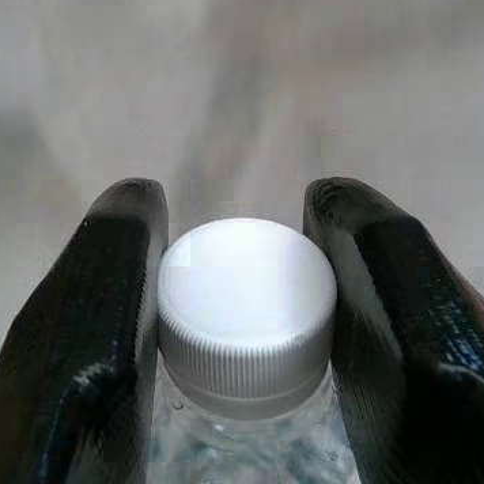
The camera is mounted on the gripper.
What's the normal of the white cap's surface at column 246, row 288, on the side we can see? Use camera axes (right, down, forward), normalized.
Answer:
x=-0.05, y=-0.72, z=-0.69
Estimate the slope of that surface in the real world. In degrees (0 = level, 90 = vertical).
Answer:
36 degrees
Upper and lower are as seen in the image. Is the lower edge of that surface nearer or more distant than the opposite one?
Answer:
nearer
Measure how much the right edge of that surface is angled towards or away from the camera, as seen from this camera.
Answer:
3 degrees towards the camera
